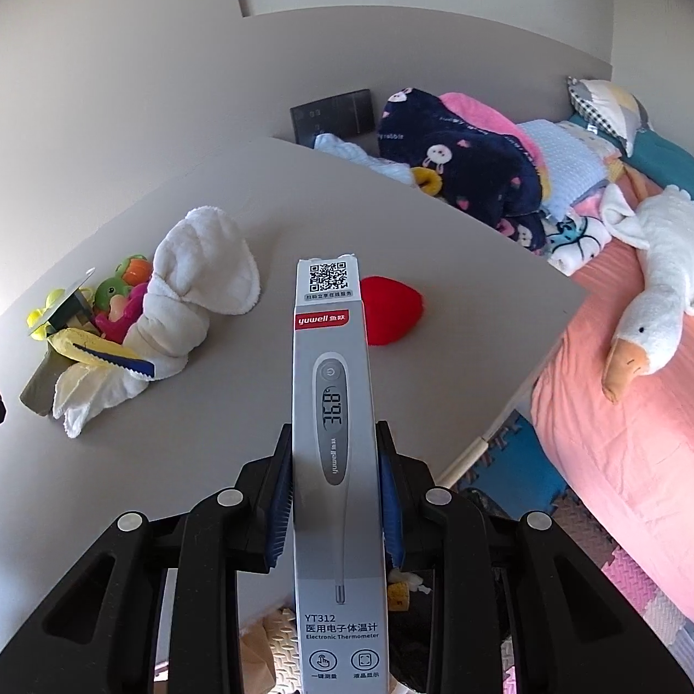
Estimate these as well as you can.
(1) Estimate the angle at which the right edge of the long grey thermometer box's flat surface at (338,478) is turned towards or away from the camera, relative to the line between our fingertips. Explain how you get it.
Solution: Normal (right, down, forward): [-0.06, -0.50, -0.87]
Line between the fingertips: [1.00, 0.00, 0.04]
Result: Towards by 5 deg.
